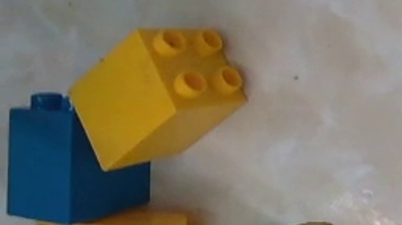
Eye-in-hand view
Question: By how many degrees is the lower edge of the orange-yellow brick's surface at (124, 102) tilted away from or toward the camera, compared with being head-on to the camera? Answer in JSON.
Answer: {"direction": "away", "degrees": 7}

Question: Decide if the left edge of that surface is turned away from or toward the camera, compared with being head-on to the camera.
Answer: Away.

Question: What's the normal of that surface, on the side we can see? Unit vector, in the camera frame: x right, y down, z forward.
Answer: (-0.70, 0.10, -0.70)

